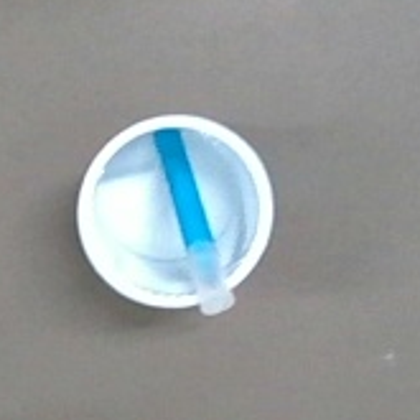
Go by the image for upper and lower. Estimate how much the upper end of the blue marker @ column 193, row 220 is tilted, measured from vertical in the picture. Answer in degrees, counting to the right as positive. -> -16
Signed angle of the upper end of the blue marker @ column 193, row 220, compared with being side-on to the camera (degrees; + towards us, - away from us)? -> -46
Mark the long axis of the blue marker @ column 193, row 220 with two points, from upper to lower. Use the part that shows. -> column 166, row 128 and column 219, row 312
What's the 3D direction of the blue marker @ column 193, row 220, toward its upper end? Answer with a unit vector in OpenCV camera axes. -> x=-0.21, y=-0.66, z=0.72
